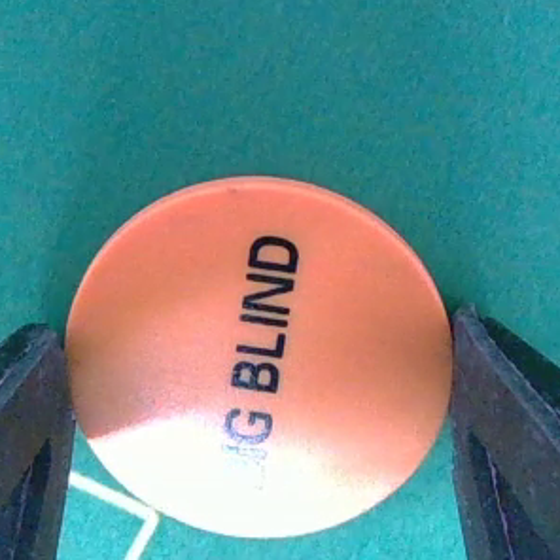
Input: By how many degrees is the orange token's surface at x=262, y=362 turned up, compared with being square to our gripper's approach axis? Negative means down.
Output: 18
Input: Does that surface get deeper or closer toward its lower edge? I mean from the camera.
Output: deeper
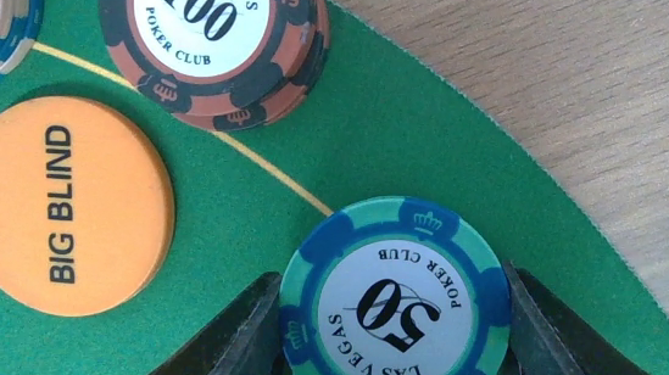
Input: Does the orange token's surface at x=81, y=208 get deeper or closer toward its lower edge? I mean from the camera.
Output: deeper
